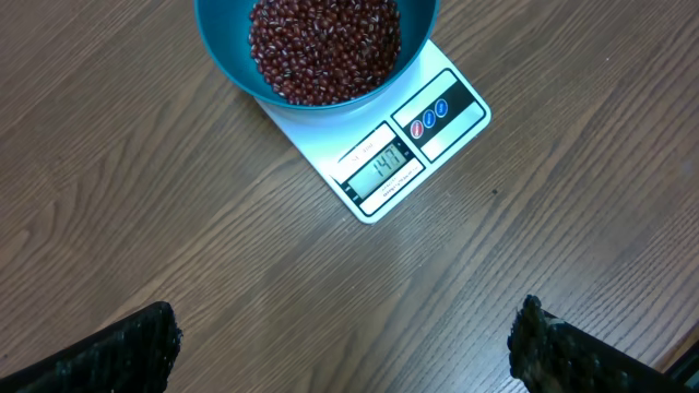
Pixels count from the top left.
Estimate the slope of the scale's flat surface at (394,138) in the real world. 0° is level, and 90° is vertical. 6 deg
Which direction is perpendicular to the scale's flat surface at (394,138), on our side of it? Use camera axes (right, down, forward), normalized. (0.01, 0.00, -1.00)
